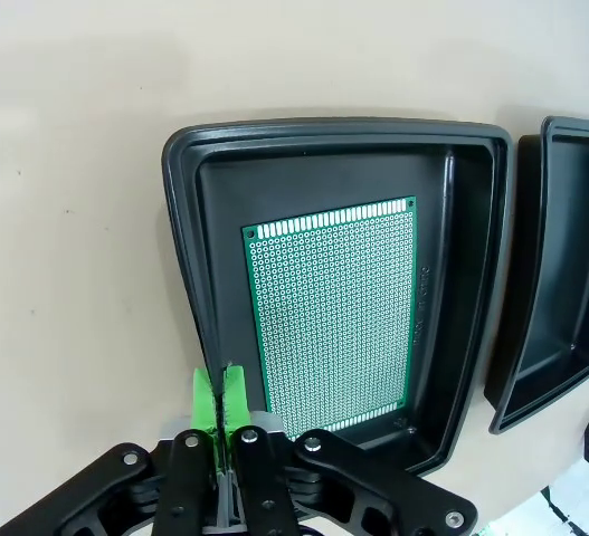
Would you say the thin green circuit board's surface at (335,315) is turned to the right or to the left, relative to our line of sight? to the right
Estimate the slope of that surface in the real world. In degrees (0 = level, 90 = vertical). 1°
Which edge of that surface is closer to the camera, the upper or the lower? the upper edge
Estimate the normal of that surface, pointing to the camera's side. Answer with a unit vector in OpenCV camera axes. (0.35, 0.33, -0.88)
